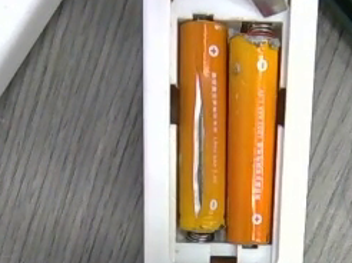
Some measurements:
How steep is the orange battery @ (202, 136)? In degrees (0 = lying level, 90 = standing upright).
1°
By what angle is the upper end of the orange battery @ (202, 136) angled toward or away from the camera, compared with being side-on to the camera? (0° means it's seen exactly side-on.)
5° away from the camera
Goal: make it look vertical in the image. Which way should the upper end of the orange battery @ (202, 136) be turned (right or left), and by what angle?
0°
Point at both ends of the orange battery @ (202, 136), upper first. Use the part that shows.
(202, 20) and (202, 240)
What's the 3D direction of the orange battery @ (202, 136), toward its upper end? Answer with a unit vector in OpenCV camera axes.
x=0.00, y=-1.00, z=0.09
